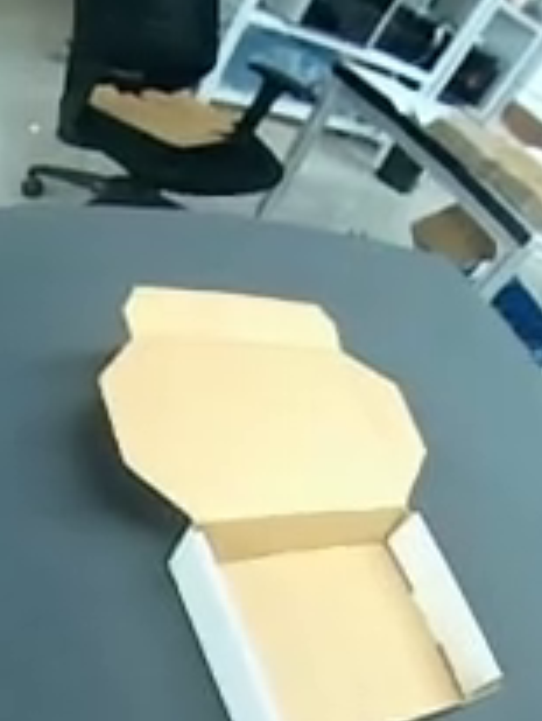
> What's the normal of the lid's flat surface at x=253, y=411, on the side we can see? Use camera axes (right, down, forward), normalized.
(0.52, -0.56, -0.64)
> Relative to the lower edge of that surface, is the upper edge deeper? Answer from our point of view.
yes
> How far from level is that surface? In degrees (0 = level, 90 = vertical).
10 degrees
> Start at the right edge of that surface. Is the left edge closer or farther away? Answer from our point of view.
closer
